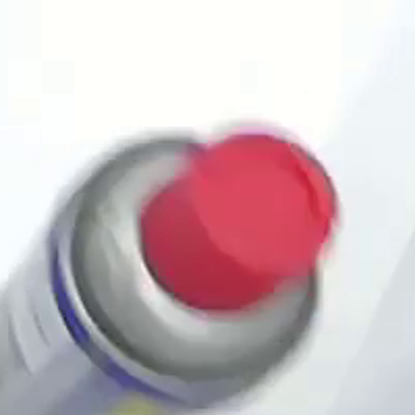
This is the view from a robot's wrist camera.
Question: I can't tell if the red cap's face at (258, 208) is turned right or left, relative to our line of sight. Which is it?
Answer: right

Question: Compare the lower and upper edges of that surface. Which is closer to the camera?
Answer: lower

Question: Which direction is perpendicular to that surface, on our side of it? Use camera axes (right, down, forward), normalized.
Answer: [0.35, -0.31, -0.88]

